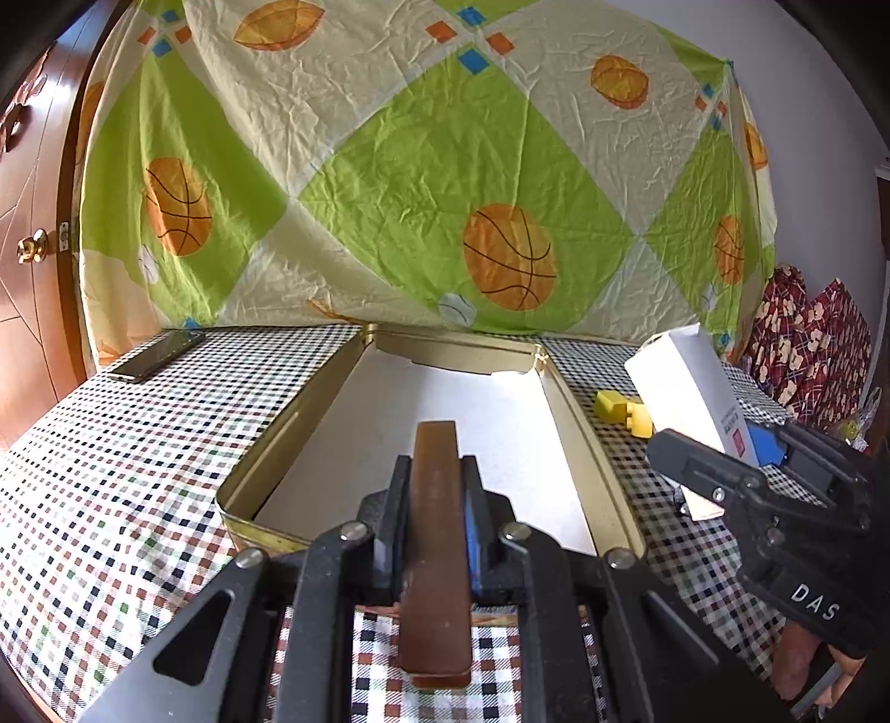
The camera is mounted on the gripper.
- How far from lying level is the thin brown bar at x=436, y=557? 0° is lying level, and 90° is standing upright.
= 1 degree
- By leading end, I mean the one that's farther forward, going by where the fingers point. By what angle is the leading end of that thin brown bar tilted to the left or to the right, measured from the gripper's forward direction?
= to the right by 1 degree
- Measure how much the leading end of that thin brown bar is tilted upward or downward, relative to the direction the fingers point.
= upward by 11 degrees
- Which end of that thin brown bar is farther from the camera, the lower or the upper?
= the upper end
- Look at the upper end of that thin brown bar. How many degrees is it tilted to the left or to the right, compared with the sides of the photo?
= 0 degrees
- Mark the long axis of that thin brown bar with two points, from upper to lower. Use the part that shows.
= x=436, y=421 and x=435, y=688
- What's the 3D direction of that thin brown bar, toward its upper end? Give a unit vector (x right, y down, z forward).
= x=-0.02, y=-0.40, z=0.92
